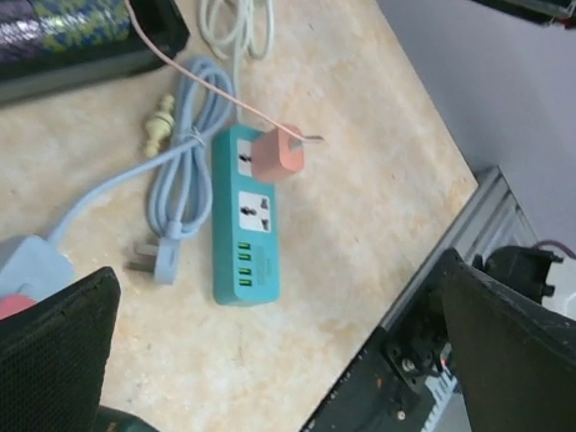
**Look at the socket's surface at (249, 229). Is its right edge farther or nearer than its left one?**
farther

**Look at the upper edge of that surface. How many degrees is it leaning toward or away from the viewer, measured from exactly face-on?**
16 degrees away

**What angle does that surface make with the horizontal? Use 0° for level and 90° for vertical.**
1 degree

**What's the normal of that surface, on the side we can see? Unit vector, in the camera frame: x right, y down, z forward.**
(0.62, -0.25, -0.74)

